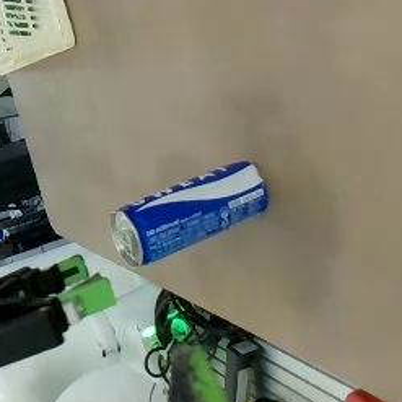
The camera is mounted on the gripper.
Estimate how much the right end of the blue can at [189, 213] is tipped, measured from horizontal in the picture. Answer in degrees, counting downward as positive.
-26
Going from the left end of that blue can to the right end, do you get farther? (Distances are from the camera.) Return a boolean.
true
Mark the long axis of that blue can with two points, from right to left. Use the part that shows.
[262, 178] and [116, 248]
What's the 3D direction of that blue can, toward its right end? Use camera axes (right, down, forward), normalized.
x=0.80, y=-0.38, z=0.47
